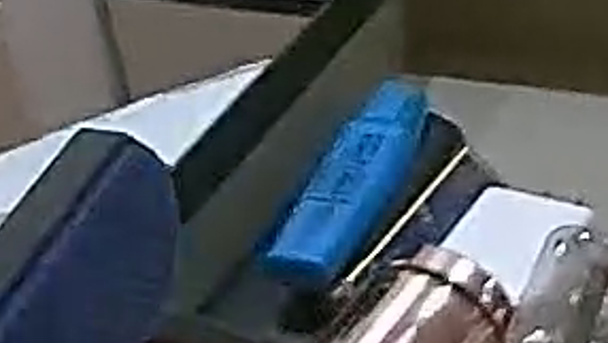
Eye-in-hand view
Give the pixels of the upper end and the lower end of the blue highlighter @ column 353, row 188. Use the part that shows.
column 418, row 85 and column 289, row 291
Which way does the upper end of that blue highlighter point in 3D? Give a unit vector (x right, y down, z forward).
(0.40, -0.57, 0.72)
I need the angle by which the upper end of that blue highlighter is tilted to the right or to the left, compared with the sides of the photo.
32 degrees to the right
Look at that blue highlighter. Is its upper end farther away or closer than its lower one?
Farther away
